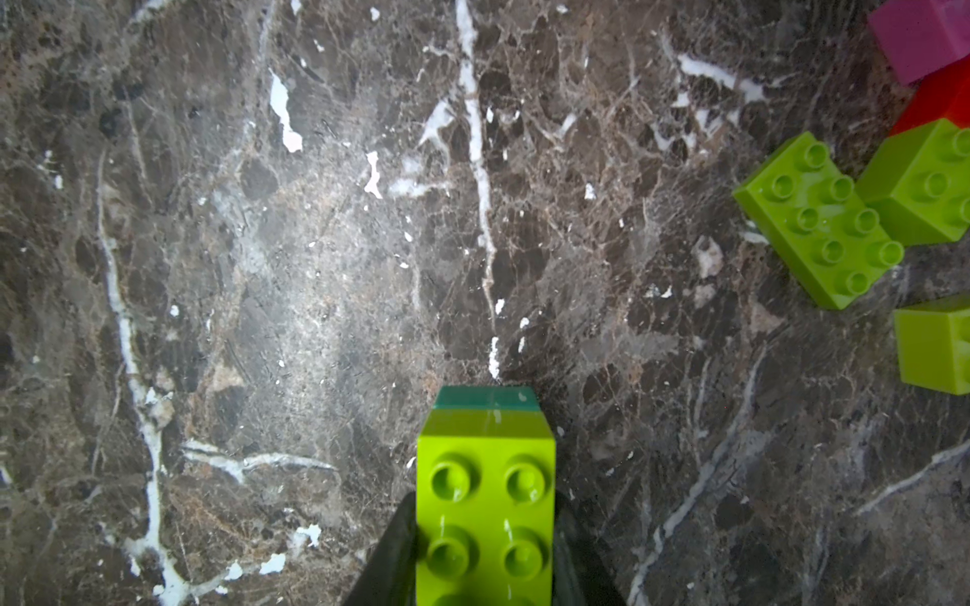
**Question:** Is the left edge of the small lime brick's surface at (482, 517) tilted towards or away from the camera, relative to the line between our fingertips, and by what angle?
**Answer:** 3° away

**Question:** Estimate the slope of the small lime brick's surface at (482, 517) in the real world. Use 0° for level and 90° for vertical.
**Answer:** 9°

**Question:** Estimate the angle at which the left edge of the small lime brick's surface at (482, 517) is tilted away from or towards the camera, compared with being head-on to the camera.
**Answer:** 3° away

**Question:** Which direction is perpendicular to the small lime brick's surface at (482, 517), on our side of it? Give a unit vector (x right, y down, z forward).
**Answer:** x=-0.04, y=-0.09, z=-0.99

